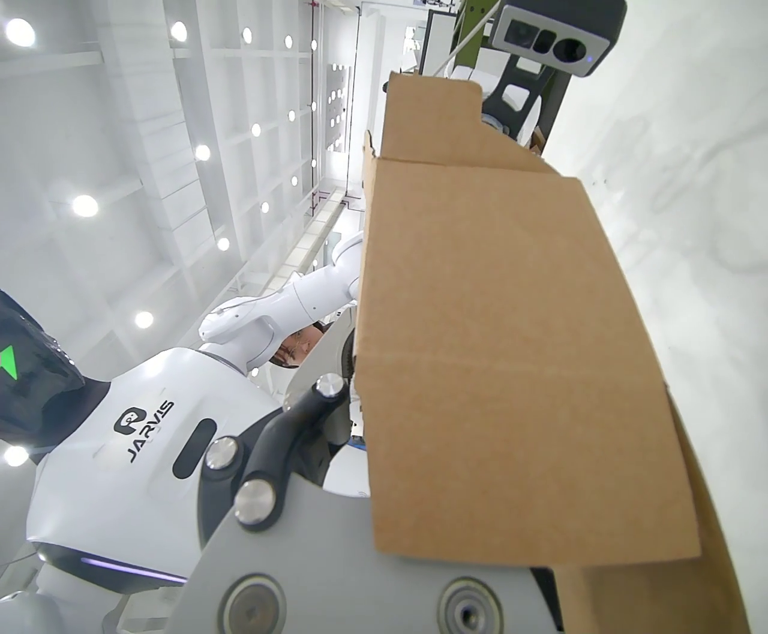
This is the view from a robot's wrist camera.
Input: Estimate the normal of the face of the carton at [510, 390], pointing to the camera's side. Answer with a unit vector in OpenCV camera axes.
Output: x=0.06, y=-0.44, z=-0.90
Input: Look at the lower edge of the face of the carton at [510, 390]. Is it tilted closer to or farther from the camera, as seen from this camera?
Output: closer
